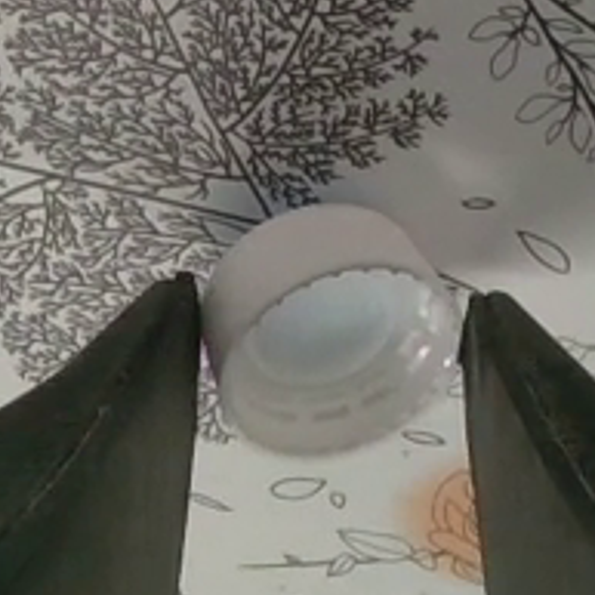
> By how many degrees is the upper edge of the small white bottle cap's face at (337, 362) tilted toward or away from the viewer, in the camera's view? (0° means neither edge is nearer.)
34° toward the viewer.
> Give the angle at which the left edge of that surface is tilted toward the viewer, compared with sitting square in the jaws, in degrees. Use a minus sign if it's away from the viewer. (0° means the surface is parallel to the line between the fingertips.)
13
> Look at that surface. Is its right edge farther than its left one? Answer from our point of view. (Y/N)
Y
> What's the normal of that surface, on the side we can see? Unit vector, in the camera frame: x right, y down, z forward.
x=0.19, y=0.51, z=-0.84
